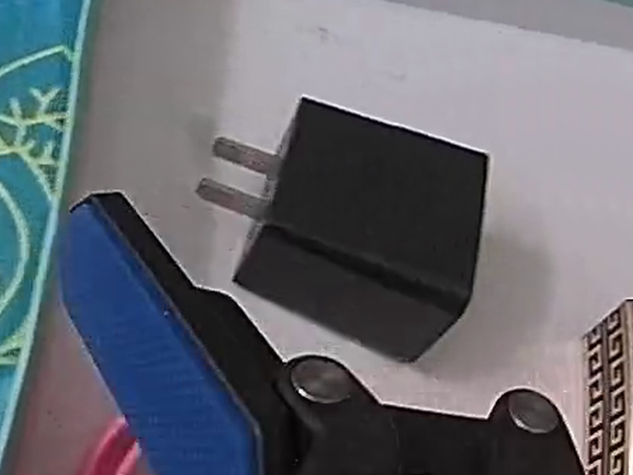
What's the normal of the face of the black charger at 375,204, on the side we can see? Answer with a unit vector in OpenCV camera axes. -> x=0.29, y=-0.49, z=-0.82
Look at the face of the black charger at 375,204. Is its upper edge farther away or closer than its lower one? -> Farther away
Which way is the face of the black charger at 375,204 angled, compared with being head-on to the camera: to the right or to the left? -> To the right
